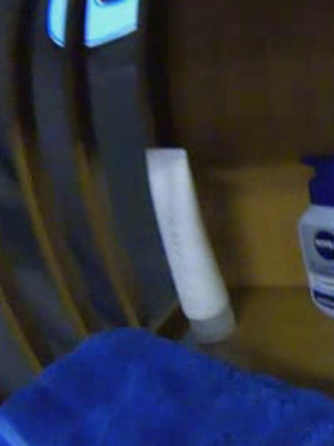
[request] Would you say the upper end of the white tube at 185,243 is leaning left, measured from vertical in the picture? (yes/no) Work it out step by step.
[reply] Ends: upper 162,144; lower 219,340
Result: Yes.
